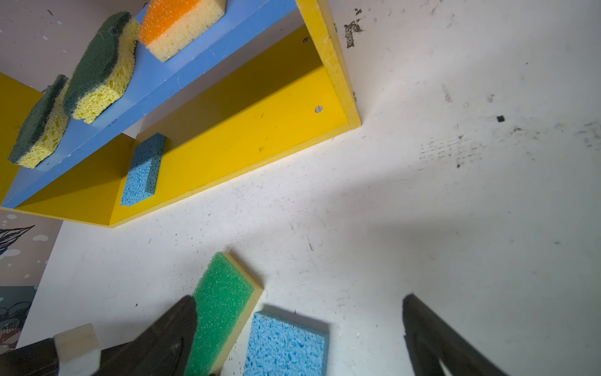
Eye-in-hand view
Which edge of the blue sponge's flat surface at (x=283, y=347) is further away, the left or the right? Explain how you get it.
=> Normal (right, down, forward): x=-0.46, y=-0.34, z=-0.82
Result: left
